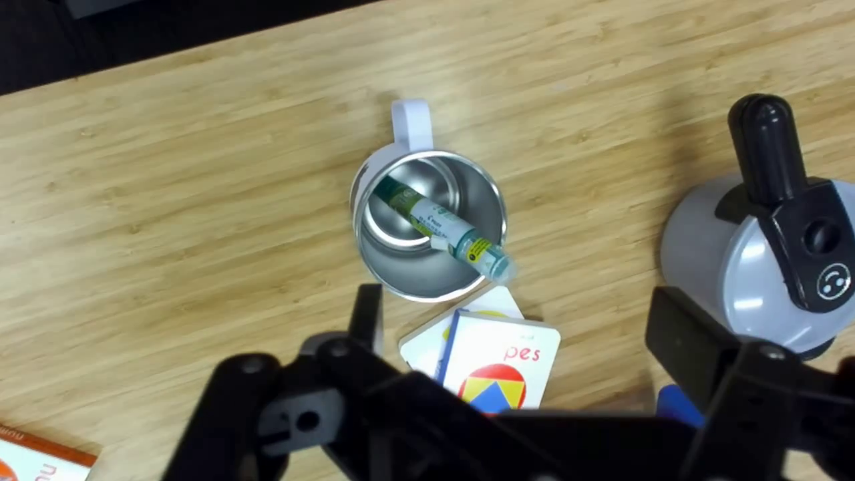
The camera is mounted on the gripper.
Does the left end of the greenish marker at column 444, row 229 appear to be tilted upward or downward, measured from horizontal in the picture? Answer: Up
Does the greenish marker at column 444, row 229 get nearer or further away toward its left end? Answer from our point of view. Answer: Further away
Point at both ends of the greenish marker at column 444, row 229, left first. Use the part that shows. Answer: column 378, row 182 and column 511, row 276
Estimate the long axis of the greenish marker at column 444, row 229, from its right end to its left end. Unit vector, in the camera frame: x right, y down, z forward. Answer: x=-0.65, y=-0.48, z=0.59
